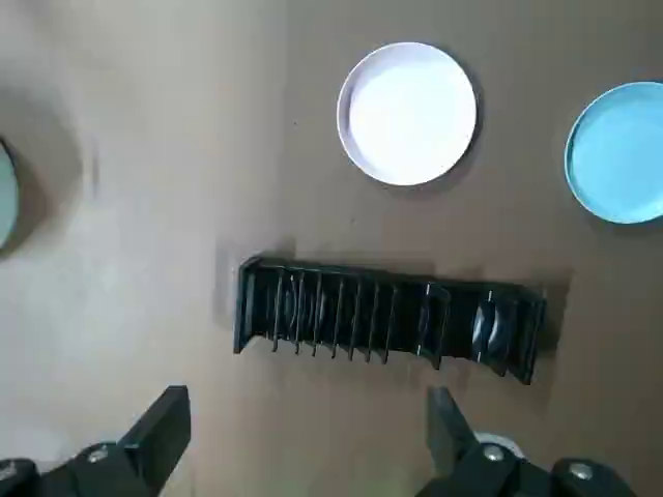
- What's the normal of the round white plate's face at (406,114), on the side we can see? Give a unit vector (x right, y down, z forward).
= x=-0.05, y=0.16, z=-0.99
